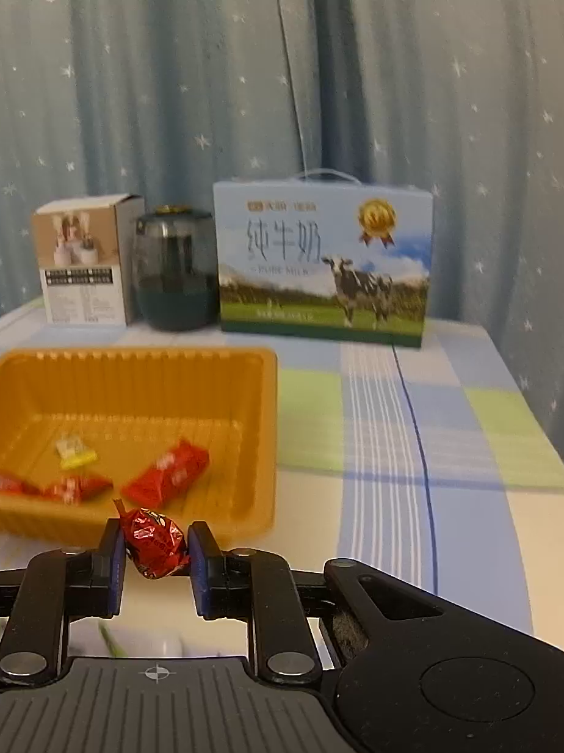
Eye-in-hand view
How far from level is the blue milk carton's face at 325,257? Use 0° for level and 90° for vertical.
87 deg.
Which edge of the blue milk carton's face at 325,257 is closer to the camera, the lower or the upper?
Upper.
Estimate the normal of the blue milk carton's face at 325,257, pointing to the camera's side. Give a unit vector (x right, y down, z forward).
x=-0.11, y=0.43, z=-0.90
